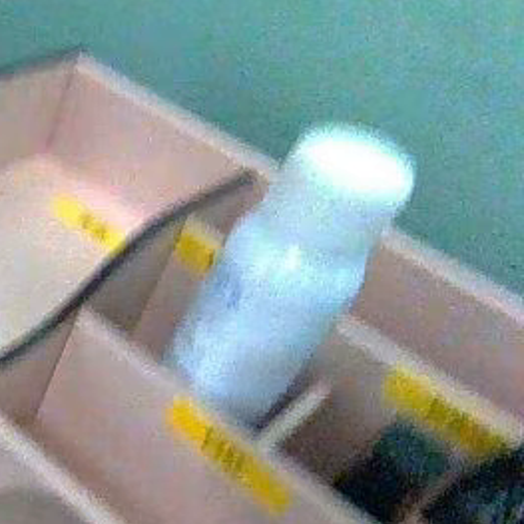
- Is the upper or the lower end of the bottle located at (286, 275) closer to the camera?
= upper
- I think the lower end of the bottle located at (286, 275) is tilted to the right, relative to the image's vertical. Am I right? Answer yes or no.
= no
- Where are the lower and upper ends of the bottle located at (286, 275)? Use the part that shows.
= (205, 401) and (377, 132)
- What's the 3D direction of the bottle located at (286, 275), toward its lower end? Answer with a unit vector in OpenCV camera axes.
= x=-0.43, y=0.80, z=0.41
